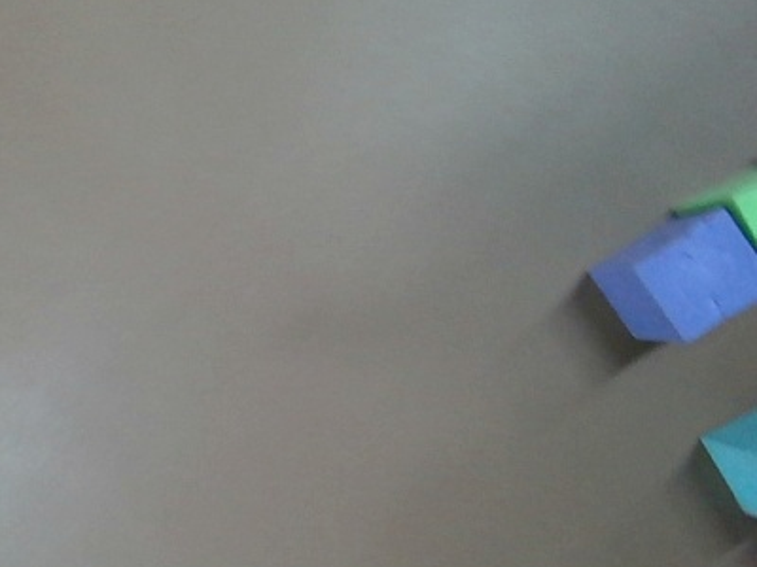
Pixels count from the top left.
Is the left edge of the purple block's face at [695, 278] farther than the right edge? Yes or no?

no

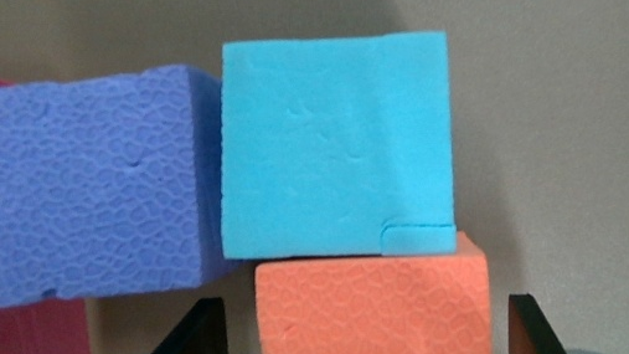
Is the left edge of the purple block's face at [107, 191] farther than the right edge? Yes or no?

yes

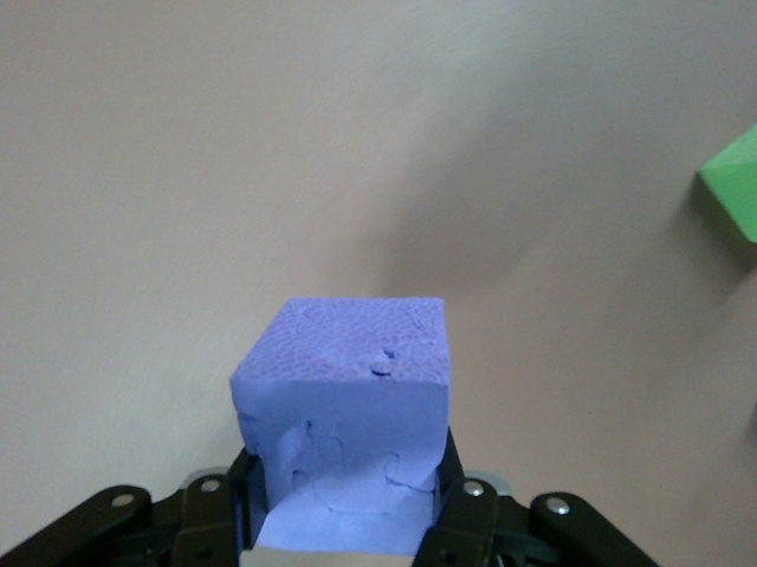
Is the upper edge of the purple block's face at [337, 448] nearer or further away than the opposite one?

nearer

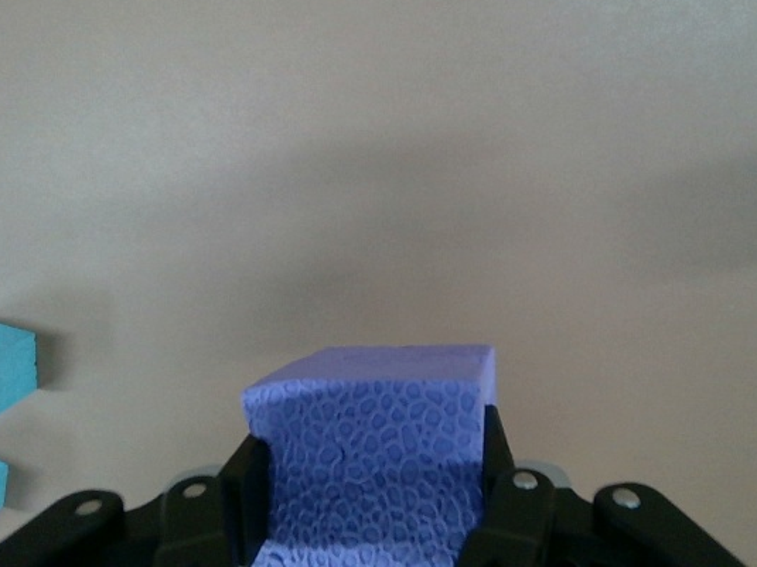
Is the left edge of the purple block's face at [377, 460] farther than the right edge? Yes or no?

yes

